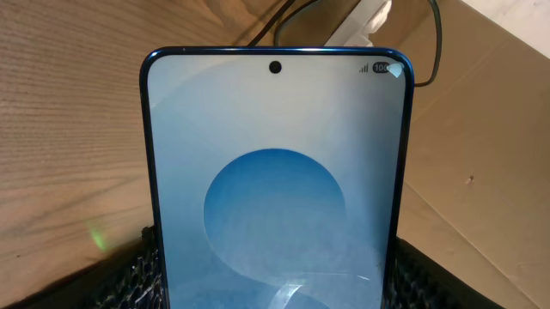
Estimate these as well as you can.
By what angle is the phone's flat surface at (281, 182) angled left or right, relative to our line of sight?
Right by 1°

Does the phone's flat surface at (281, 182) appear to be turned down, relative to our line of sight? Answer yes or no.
Yes

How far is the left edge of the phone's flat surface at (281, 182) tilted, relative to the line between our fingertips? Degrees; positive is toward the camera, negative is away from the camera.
0

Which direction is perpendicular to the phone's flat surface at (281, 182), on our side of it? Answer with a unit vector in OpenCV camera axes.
[-0.01, 0.22, -0.97]

